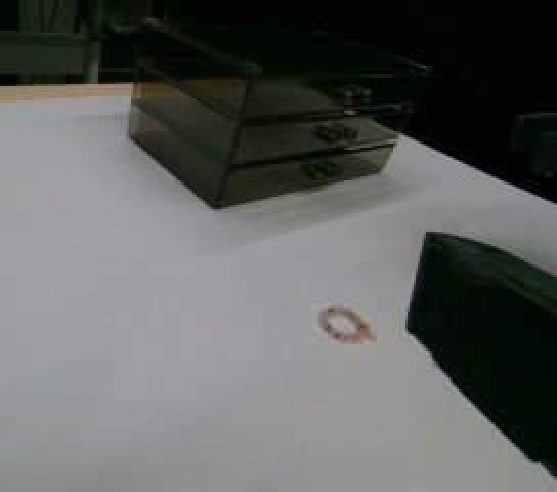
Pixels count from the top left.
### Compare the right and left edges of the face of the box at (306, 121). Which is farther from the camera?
right

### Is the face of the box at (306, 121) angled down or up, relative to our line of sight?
down

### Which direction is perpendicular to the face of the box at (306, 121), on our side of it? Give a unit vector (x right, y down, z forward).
(0.67, 0.57, -0.47)

